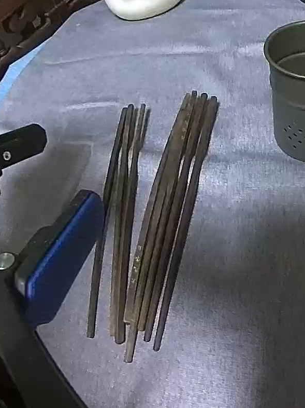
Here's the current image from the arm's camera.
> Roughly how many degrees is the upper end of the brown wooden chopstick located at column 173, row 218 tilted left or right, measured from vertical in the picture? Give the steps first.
Ends: upper column 204, row 93; lower column 146, row 341
Result: 13° right
